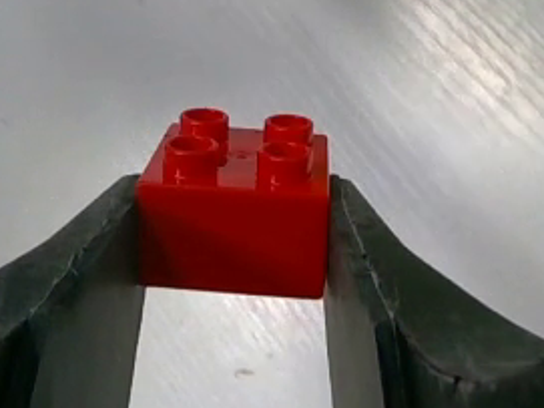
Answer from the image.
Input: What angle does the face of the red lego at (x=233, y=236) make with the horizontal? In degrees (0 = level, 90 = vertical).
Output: 31 deg.
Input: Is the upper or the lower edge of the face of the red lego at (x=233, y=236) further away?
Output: Lower.
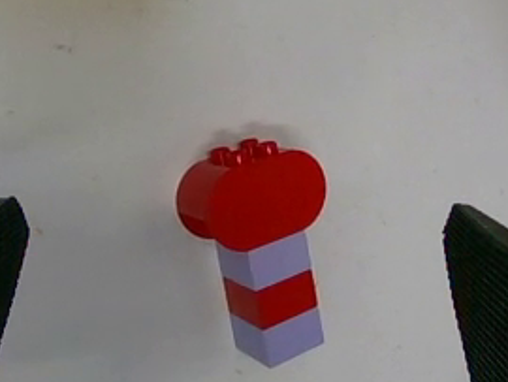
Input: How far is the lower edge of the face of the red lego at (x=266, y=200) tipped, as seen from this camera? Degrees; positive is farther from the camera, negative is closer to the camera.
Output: 7
